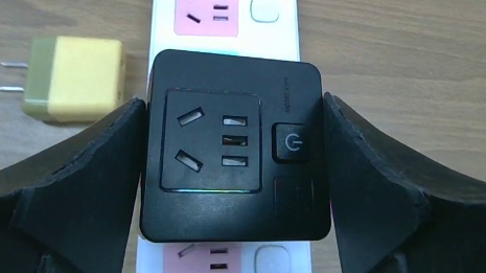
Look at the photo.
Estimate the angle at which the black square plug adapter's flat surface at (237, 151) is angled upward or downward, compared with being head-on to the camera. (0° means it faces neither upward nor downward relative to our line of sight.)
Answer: 6 degrees up
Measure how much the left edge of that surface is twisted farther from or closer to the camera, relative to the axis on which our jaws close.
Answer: 16 degrees closer
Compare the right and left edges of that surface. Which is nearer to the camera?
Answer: left
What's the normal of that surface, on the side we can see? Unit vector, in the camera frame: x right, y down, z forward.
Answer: [0.25, -0.13, -0.96]
